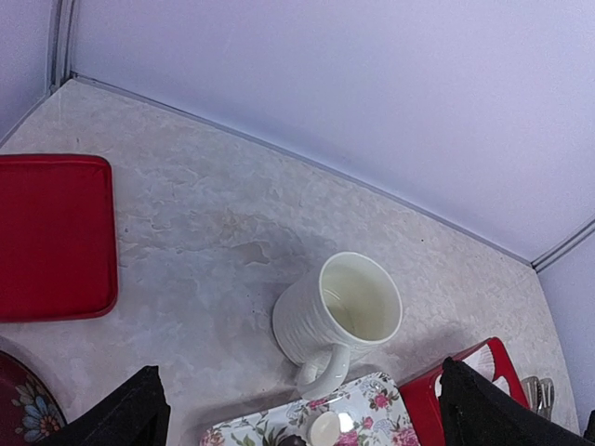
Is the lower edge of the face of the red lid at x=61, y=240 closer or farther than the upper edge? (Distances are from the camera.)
Closer.
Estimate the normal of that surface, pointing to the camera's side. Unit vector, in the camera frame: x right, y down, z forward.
[0.44, -0.58, -0.69]
